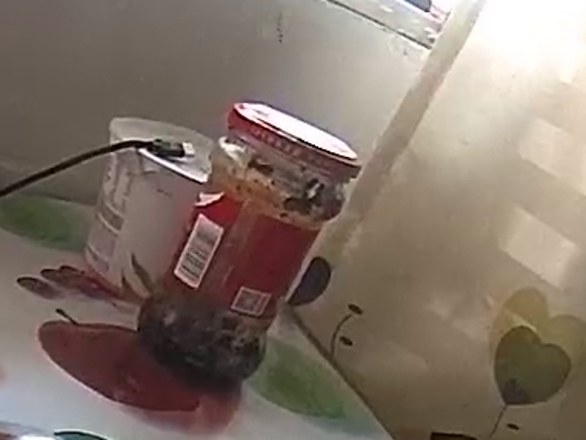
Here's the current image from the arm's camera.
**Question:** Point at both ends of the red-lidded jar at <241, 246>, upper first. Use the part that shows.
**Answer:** <304, 122> and <178, 373>

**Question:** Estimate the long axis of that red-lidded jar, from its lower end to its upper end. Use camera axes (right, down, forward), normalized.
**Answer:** x=0.45, y=-0.87, z=-0.21

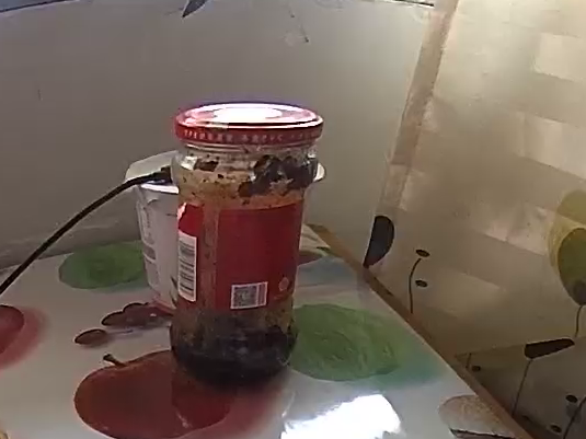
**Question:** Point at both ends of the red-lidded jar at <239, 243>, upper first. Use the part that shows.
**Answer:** <255, 102> and <230, 385>

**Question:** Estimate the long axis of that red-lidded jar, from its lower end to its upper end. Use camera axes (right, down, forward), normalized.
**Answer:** x=0.10, y=-0.94, z=-0.32

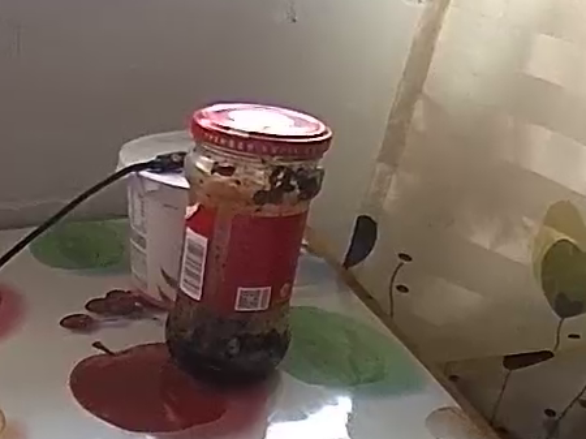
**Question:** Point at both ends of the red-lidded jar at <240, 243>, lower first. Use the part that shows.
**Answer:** <219, 384> and <266, 104>

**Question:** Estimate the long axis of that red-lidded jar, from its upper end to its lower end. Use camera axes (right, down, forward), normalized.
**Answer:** x=-0.17, y=0.92, z=0.34

